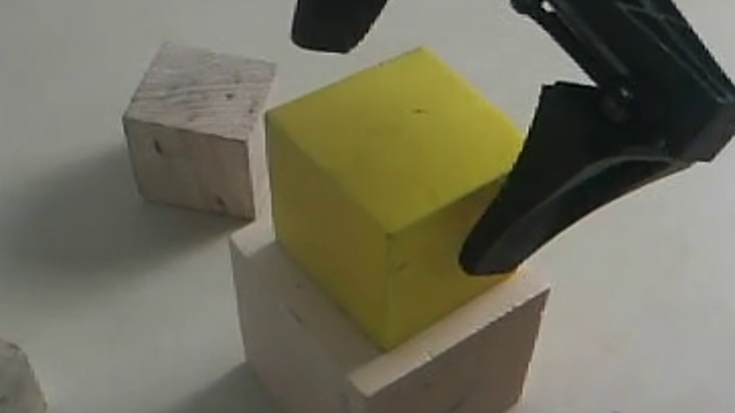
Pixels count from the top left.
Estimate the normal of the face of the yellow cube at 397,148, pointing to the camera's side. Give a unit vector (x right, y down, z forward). x=0.02, y=-0.64, z=-0.76
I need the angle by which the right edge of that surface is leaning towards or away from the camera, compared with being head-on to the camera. away from the camera by 4 degrees
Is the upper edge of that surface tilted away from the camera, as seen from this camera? yes
